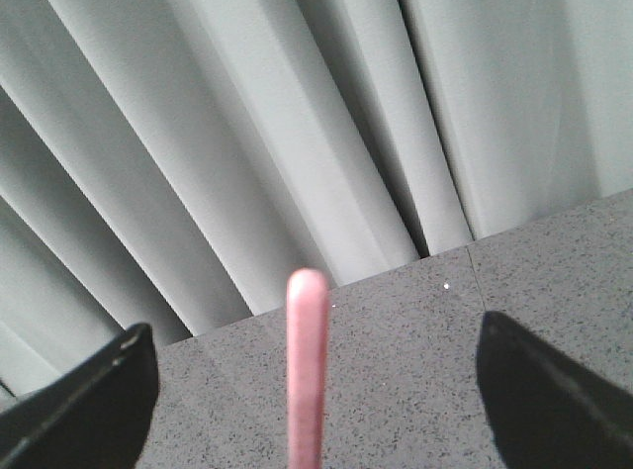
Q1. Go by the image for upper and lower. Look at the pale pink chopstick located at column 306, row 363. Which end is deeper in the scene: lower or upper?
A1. Lower

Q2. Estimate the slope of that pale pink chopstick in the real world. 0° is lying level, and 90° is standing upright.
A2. 63 deg

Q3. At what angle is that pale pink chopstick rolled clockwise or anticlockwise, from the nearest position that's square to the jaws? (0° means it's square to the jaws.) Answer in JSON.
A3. {"direction": "clockwise", "degrees": 2}

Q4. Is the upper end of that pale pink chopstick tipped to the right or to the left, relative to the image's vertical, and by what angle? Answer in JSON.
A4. {"direction": "none", "degrees": 0}

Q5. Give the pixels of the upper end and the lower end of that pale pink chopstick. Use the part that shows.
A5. column 306, row 269 and column 307, row 468

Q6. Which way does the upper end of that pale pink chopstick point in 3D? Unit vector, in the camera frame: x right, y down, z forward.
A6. x=0.01, y=-0.87, z=-0.49

